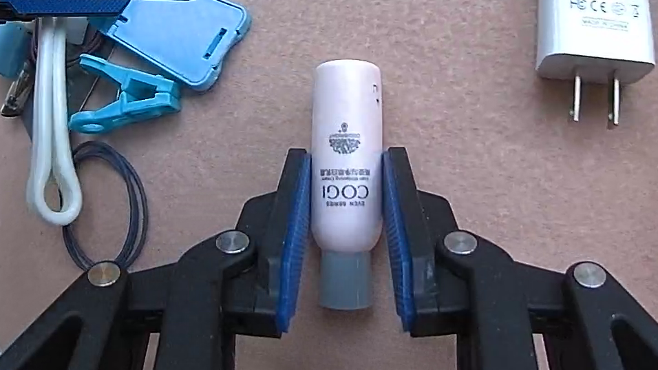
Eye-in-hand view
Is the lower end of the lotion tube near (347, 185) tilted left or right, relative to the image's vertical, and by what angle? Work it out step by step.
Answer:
Ends: lower (347, 309); upper (348, 59)
Result: 0°
